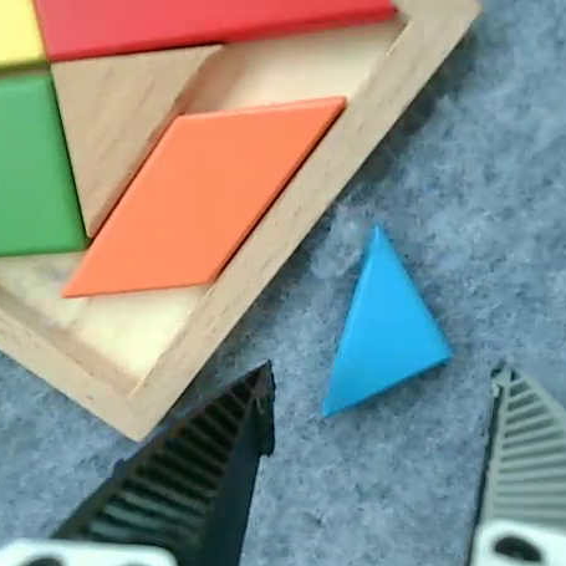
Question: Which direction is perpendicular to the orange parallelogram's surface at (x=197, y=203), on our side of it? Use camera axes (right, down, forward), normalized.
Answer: x=-0.08, y=0.28, z=-0.96

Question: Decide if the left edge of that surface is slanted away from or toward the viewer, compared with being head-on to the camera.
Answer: Away

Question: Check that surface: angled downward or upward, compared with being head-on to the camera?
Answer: Down

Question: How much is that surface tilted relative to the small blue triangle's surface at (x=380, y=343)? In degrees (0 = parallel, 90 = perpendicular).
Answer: 7°

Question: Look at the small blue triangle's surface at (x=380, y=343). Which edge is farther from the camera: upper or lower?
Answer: Lower

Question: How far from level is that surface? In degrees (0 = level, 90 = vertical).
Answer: 5°

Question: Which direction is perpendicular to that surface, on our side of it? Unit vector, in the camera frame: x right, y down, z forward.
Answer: x=-0.17, y=0.20, z=-0.97

